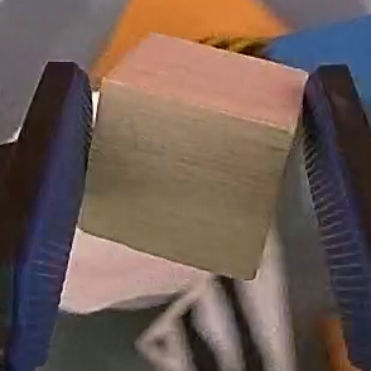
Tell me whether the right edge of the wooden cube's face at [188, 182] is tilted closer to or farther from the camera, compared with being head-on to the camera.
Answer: Closer
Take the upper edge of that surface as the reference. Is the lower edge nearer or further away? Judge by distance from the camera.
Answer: Further away
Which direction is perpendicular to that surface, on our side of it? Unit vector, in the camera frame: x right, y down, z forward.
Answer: x=-0.23, y=0.53, z=-0.81
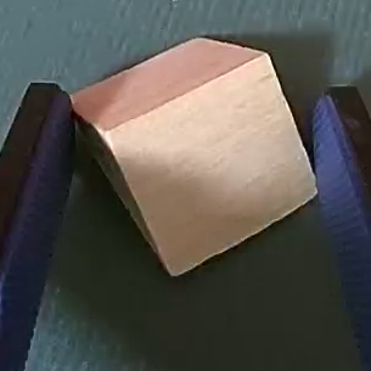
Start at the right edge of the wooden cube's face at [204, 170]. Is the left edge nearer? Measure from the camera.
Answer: Yes
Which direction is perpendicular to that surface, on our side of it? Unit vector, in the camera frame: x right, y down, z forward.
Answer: x=0.33, y=0.34, z=-0.88
